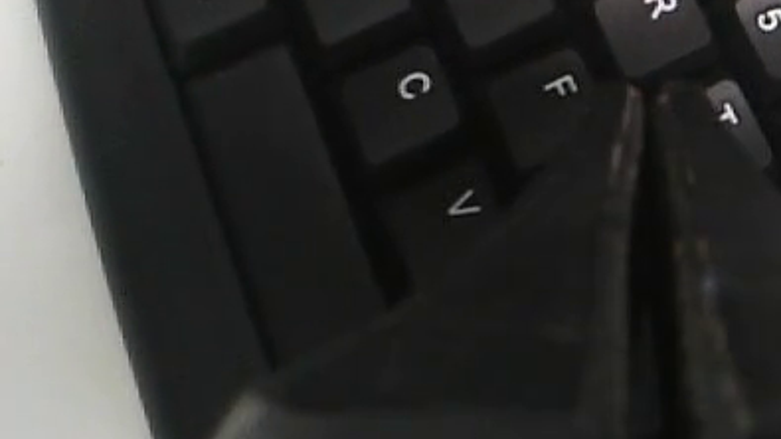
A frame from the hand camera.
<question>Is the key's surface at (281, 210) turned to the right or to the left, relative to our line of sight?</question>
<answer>To the left</answer>
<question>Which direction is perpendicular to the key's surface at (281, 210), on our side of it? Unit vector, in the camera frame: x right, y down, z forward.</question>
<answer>(-0.36, 0.04, -0.93)</answer>
